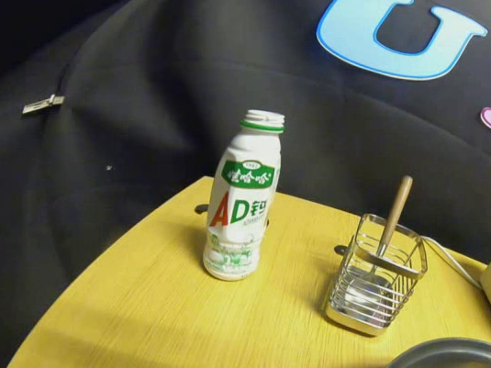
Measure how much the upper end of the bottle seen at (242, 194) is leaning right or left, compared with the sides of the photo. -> Right by 14°
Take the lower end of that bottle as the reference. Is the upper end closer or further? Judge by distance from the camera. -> Closer
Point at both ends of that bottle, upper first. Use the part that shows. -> (268, 111) and (225, 279)
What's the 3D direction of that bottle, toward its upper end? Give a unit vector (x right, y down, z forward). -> [0.20, -0.97, -0.17]
